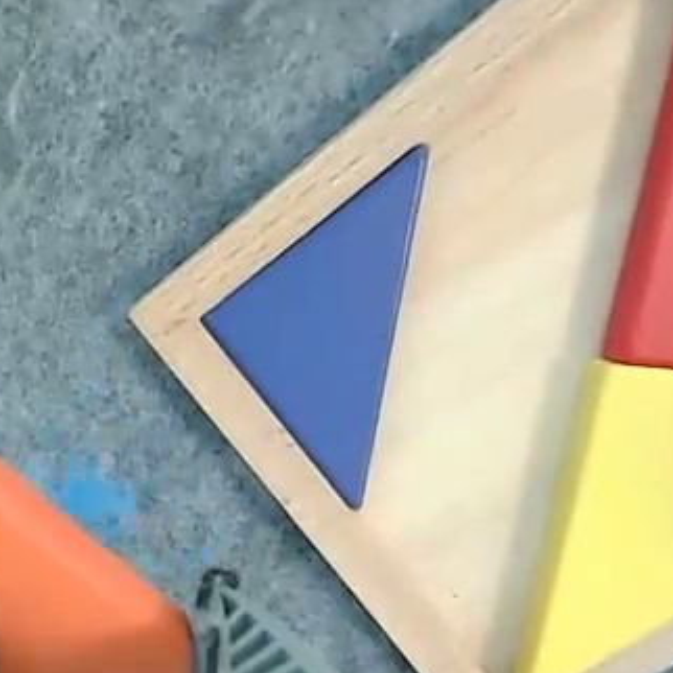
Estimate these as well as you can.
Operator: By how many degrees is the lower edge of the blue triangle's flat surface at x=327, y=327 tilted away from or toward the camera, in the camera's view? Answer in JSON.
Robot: {"direction": "away", "degrees": 6}
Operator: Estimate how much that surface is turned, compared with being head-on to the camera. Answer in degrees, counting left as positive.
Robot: -7
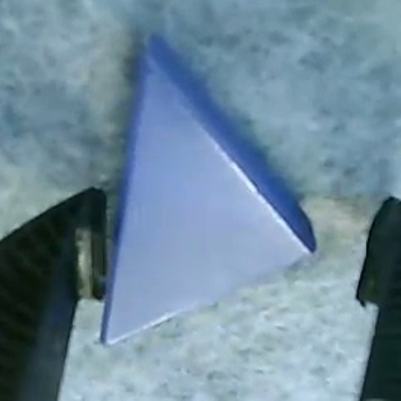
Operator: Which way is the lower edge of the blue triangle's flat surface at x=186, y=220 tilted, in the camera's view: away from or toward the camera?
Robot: Away
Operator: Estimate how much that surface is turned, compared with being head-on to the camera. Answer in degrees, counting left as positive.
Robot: 3
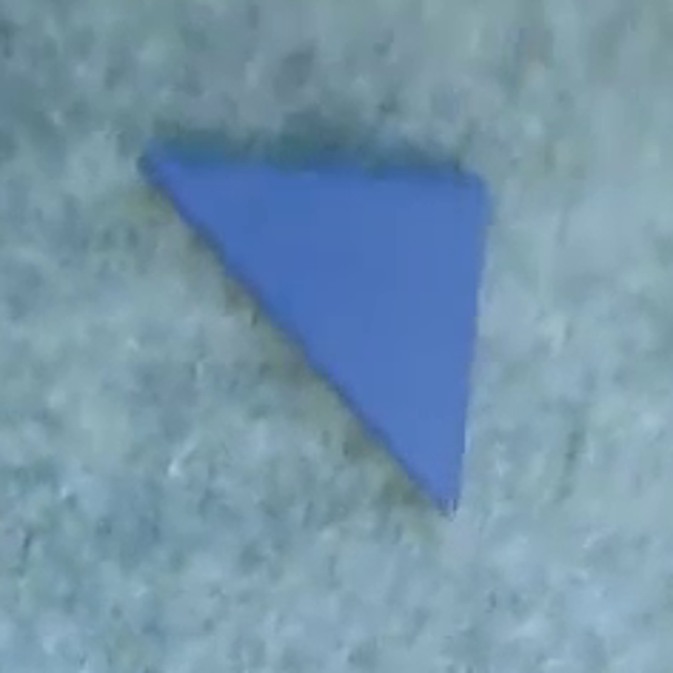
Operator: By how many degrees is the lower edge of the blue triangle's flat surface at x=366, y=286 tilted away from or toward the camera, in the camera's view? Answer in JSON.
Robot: {"direction": "away", "degrees": 3}
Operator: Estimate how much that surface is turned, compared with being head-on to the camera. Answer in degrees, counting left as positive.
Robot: -4
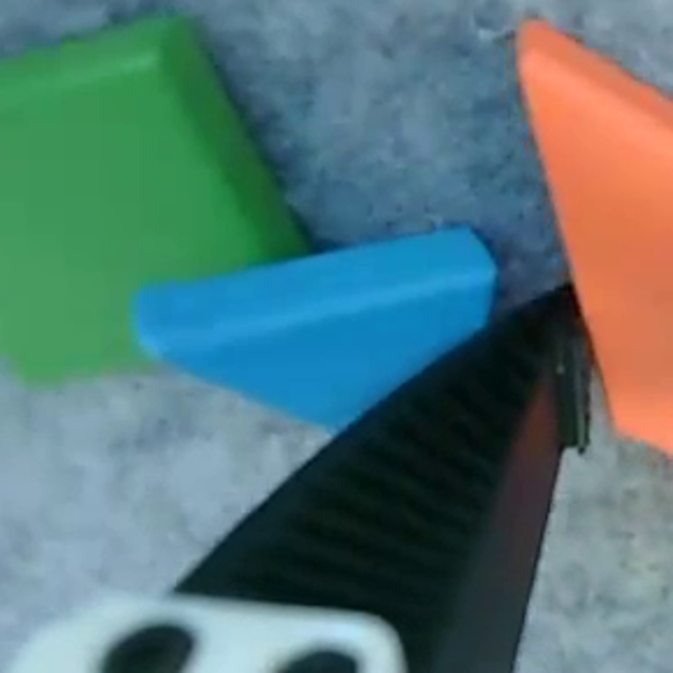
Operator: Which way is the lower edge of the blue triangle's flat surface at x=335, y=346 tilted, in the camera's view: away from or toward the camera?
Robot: Away
